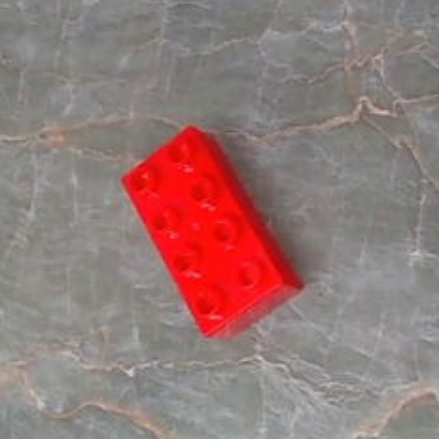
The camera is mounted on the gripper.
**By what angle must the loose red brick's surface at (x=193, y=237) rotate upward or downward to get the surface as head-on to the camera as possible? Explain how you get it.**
Normal (right, down, forward): (-0.41, -0.20, -0.89)
Result: Turn it down by 11 degrees

